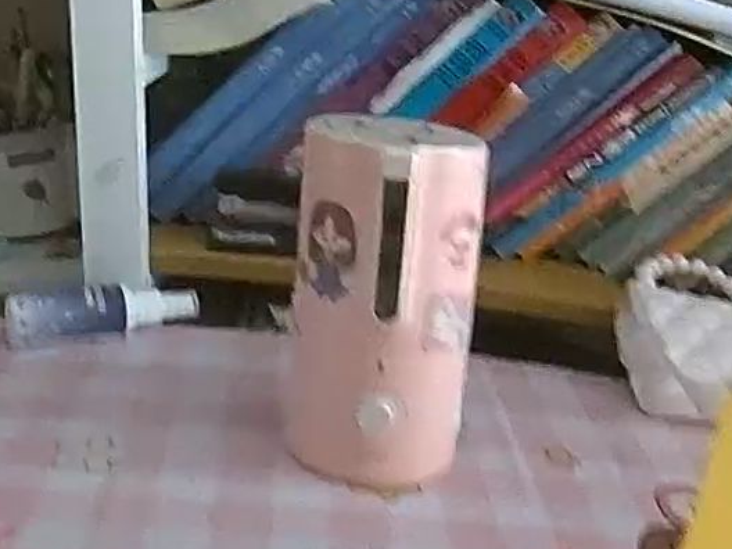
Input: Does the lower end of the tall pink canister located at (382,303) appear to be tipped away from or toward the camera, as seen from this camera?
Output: Away
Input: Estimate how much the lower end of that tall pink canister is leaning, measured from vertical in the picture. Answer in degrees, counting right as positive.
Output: -5
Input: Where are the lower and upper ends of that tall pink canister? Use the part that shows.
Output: (362,488) and (396,119)
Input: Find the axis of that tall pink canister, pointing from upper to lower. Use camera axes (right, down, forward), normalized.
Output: [-0.09, 0.95, 0.29]
